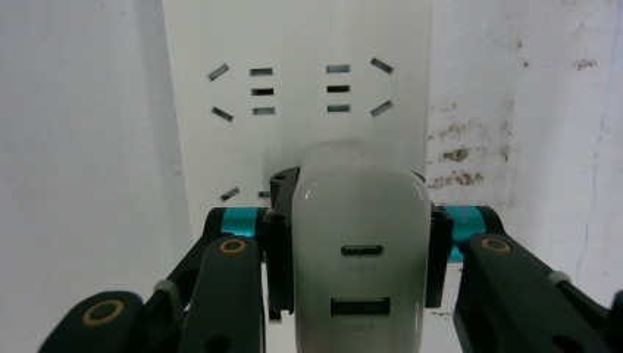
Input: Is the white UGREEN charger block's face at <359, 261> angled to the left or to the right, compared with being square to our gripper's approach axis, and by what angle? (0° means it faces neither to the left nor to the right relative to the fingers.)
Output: 1 degree left.
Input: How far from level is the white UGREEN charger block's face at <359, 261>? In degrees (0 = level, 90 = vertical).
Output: 1 degree.
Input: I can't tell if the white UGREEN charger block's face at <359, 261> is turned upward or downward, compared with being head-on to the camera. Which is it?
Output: Down.
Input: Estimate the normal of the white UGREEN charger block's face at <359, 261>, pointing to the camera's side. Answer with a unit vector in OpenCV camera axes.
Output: x=-0.02, y=0.21, z=-0.98
